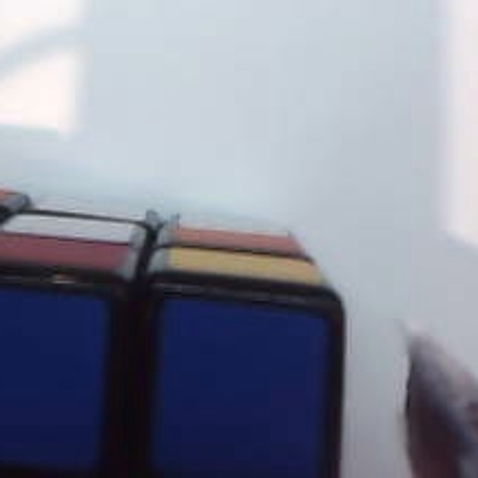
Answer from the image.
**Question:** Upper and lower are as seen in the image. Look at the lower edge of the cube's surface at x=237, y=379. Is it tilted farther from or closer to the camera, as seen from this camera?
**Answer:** farther

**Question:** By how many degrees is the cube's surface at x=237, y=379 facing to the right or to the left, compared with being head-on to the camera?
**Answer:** right by 1°

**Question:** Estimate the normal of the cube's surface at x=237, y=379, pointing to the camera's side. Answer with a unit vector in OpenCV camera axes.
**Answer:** [0.02, 0.10, -0.99]

